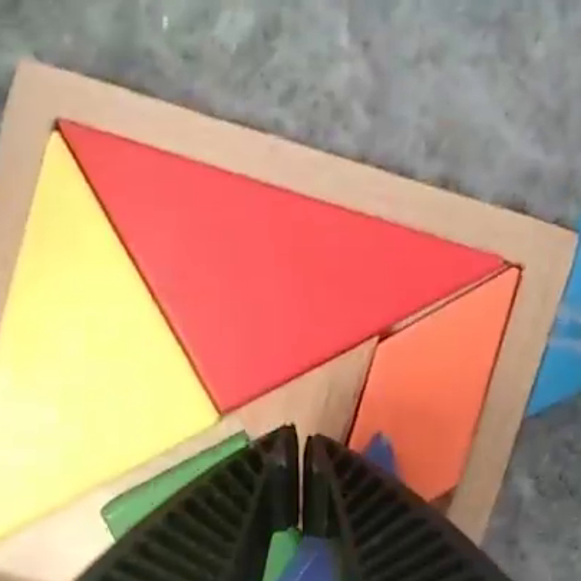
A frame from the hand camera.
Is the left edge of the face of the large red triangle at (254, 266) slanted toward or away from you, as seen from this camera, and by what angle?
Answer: Away by 5 degrees.
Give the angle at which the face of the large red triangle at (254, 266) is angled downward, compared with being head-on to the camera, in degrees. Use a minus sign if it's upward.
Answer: -3
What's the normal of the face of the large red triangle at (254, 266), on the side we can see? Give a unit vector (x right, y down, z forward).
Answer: (-0.03, -0.02, -1.00)
